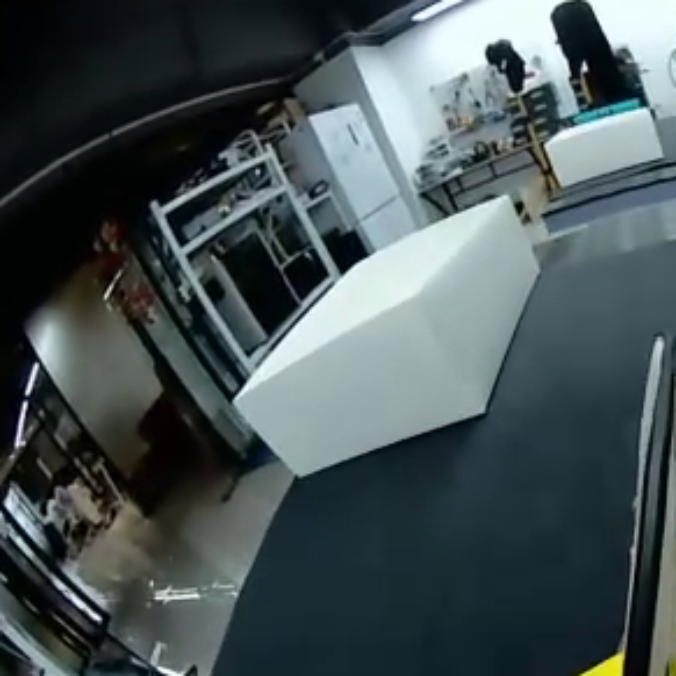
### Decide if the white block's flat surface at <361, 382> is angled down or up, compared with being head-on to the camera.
Down

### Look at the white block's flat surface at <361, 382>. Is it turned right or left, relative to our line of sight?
Left

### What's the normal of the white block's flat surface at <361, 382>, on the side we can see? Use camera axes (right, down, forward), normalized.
[-0.44, 0.48, -0.76]

